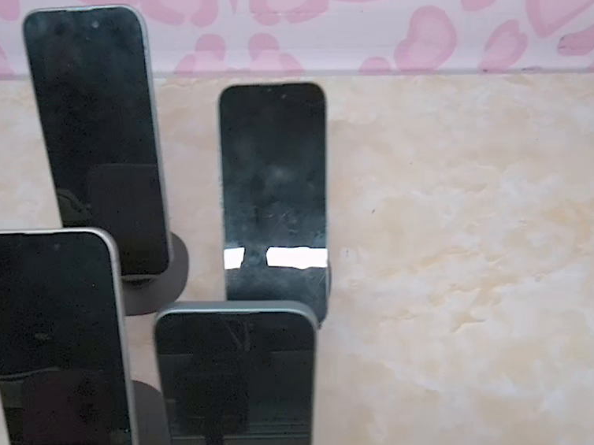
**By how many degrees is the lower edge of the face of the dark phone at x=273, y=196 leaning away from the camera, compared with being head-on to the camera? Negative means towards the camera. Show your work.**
Normal (right, down, forward): [0.08, -0.05, -1.00]
Result: -5

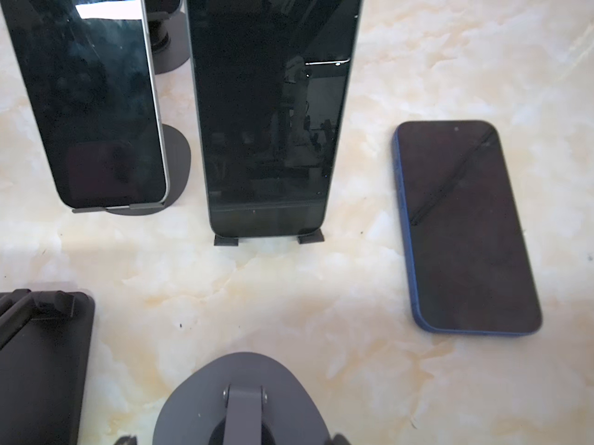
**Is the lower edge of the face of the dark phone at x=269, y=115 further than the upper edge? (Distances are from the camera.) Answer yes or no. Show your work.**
Normal (right, down, forward): [0.15, 0.60, -0.79]
Result: Yes.

